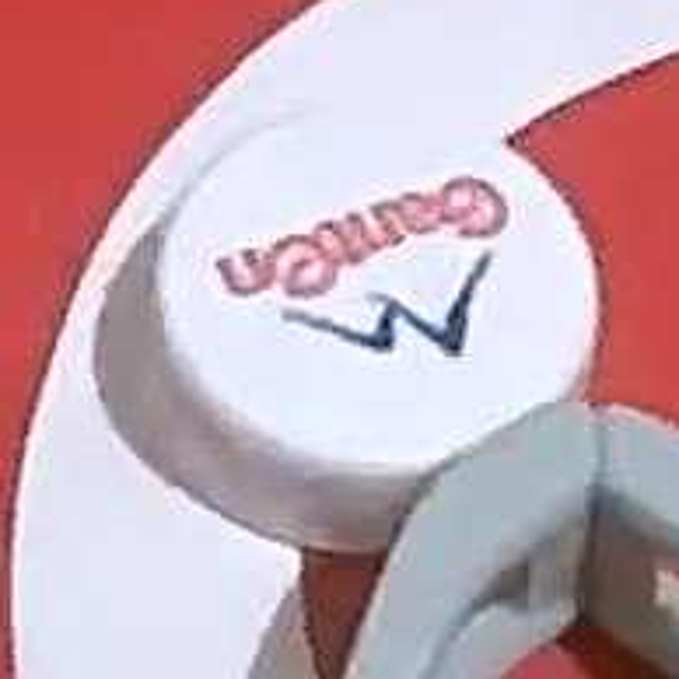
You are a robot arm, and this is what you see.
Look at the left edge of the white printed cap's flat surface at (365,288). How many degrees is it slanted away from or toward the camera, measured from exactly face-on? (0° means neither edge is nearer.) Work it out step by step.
Normal (right, down, forward): [0.06, -0.53, -0.85]
Result: 5° toward
